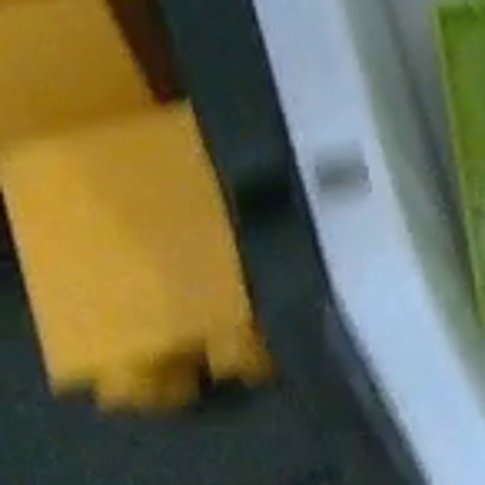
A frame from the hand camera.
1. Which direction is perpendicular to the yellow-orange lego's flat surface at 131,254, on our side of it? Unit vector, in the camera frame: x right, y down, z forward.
(-0.28, -0.17, -0.94)
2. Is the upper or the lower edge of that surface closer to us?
Lower
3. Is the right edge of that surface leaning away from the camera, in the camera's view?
Nope
